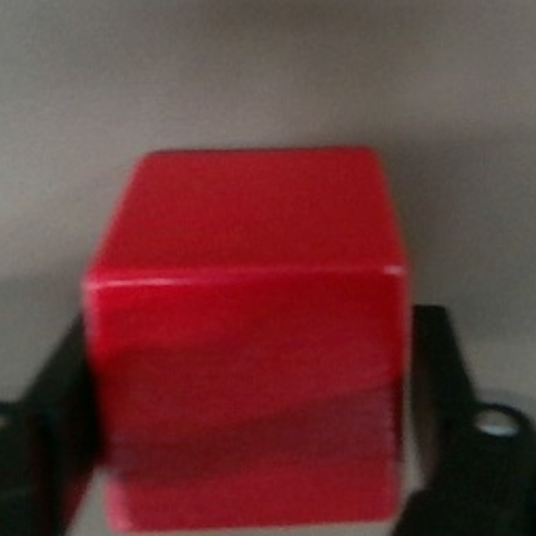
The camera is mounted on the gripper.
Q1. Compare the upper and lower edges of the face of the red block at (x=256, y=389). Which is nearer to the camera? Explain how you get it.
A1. Normal (right, down, forward): [-0.02, 0.50, -0.87]
Result: Upper

